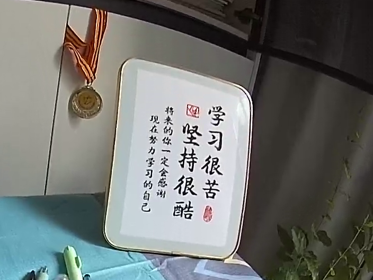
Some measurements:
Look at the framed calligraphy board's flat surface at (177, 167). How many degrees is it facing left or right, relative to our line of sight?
Right by 23°
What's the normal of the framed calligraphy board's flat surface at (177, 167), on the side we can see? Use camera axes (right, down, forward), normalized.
[0.42, -0.14, -0.90]
